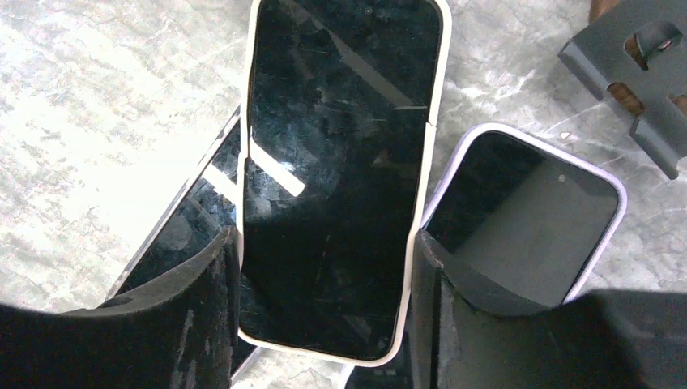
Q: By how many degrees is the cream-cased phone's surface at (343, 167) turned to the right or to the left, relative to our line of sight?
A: Left by 6°
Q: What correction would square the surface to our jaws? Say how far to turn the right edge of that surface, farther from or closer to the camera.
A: Turn it farther from the camera by 5°
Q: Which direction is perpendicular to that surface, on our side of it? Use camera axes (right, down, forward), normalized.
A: (-0.11, 0.18, -0.98)
